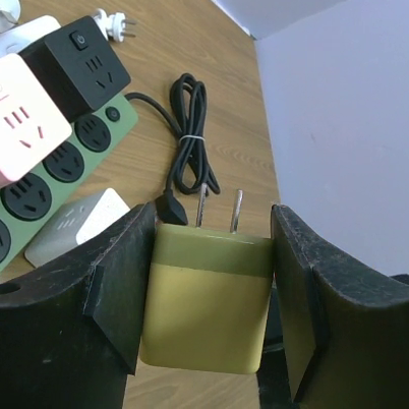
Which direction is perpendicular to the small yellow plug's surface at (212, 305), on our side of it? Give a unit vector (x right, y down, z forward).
(0.00, 0.03, -1.00)
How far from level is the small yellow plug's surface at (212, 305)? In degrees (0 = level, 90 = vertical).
58 degrees
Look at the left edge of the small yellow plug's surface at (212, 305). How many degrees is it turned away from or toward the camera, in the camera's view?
2 degrees toward
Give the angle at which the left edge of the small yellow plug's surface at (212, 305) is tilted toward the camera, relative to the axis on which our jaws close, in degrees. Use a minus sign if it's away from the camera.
4
